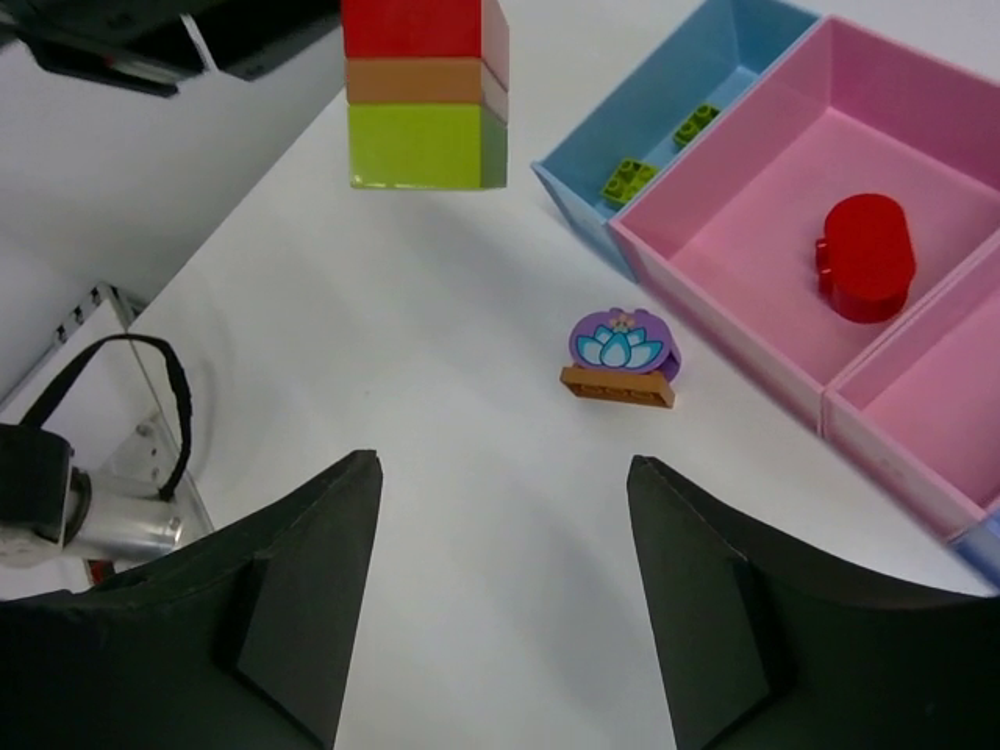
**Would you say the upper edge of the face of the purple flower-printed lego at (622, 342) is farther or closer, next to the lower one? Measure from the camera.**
Farther

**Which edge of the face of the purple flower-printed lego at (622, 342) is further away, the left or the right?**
Left

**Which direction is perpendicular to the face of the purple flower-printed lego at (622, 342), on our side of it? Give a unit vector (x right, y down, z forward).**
[-0.43, -0.37, -0.82]

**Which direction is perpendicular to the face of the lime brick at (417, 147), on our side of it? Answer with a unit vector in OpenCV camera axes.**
[-0.13, 0.24, -0.96]

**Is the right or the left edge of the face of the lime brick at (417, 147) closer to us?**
Right

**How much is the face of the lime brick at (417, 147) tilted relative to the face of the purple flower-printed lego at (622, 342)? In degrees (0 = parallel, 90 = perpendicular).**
40°

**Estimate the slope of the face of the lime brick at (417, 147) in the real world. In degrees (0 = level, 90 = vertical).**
39°

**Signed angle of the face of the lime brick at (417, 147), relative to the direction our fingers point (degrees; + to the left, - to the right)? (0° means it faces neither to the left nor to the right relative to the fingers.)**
9

